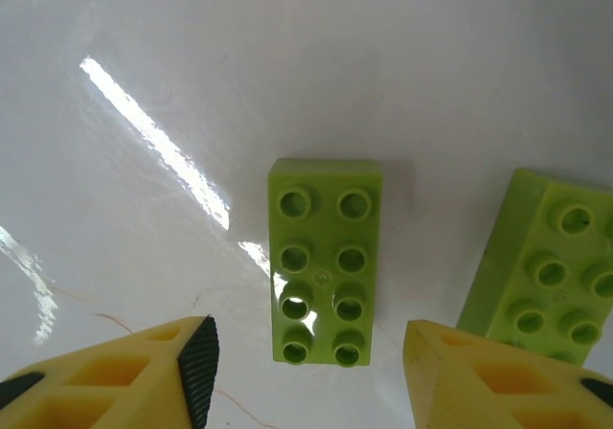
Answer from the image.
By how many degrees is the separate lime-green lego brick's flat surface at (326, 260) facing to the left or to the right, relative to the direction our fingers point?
5 degrees left
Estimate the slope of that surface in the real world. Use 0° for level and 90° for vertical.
2 degrees
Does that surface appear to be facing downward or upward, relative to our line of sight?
down
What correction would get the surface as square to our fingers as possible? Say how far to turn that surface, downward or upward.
turn it 8 degrees down
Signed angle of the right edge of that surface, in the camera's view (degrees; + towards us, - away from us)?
2
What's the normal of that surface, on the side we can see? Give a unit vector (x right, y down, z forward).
x=-0.08, y=0.36, z=-0.93
